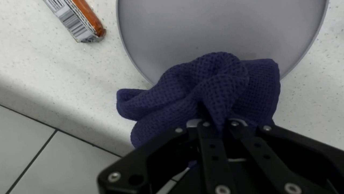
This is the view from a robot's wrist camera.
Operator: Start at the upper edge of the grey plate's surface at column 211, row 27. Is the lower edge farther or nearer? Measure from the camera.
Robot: farther
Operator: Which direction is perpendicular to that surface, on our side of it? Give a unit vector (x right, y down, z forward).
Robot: x=-0.08, y=0.58, z=-0.81
